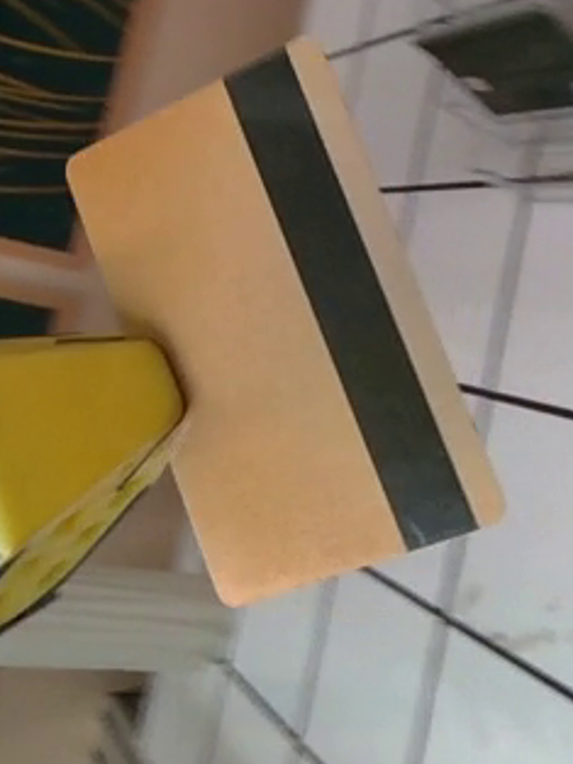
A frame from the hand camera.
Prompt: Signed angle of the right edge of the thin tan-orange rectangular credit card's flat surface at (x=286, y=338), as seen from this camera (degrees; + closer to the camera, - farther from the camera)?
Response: 21

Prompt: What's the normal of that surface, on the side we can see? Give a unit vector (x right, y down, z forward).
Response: x=-0.35, y=0.14, z=-0.93

